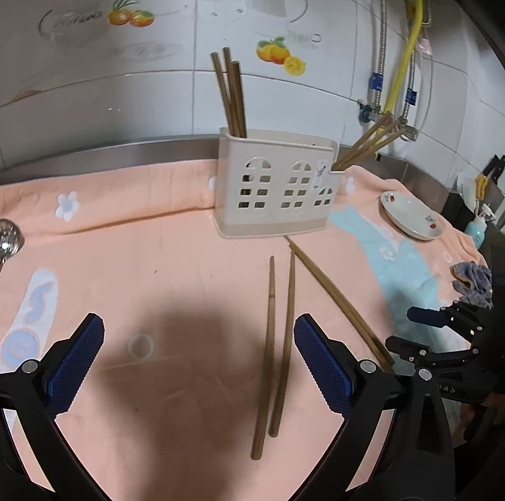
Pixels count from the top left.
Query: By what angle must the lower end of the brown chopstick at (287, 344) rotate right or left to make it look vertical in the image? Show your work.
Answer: Ends: lower (272, 437); upper (292, 249)
Result: Turn it right by 6°.
